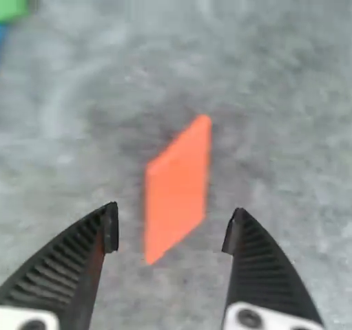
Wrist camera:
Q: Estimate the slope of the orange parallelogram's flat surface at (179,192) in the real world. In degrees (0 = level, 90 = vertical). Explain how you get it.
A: Normal (right, down, forward): x=0.33, y=0.37, z=-0.87
Up: x=0.21, y=0.29, z=-0.93
Result: 9 deg
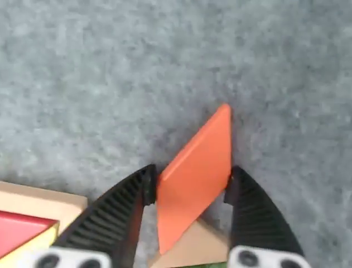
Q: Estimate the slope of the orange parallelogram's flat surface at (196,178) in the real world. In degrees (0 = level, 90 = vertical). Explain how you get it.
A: Normal (right, down, forward): x=0.10, y=0.28, z=-0.95
Up: x=0.00, y=0.21, z=-0.98
Result: 7 deg
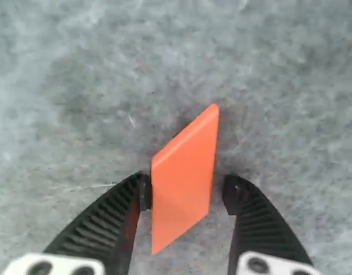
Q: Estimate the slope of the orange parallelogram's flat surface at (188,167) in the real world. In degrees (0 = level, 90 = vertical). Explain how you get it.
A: Normal (right, down, forward): x=0.04, y=0.38, z=-0.92
Up: x=0.05, y=0.41, z=-0.91
Result: 2 deg
